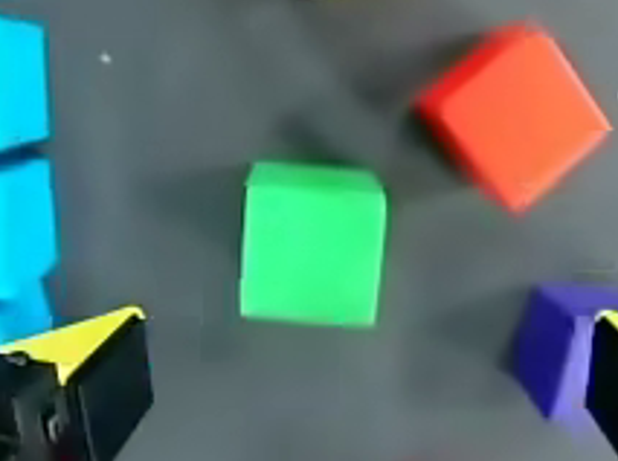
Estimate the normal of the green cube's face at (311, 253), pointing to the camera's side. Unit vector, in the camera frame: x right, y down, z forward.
(0.04, 0.24, -0.97)
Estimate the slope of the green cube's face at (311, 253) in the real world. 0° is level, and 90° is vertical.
2 degrees
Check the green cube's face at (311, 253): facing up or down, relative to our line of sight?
down
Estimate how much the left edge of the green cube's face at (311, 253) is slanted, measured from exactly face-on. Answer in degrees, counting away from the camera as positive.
-2
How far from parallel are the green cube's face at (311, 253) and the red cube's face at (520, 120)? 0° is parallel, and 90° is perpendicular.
2 degrees
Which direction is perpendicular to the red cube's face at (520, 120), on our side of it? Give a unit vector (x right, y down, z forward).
(0.01, 0.25, -0.97)
